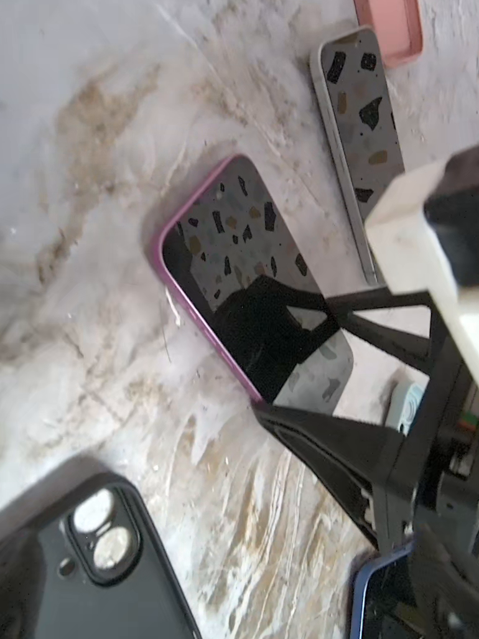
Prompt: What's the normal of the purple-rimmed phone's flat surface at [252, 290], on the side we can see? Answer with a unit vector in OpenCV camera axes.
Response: [0.66, 0.01, -0.75]

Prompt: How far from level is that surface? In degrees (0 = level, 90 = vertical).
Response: 2 degrees.

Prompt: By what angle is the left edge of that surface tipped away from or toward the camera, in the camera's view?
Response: 43 degrees toward.

